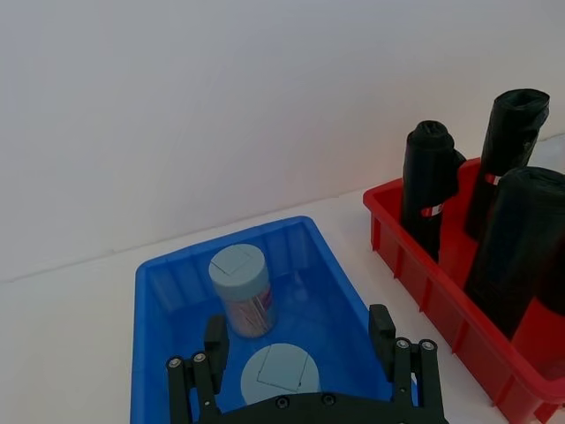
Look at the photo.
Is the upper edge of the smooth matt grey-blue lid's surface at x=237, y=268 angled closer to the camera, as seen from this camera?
Nope.
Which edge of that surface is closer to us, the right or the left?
The right edge.
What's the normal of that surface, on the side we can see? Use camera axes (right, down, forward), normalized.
[-0.09, -0.78, -0.62]
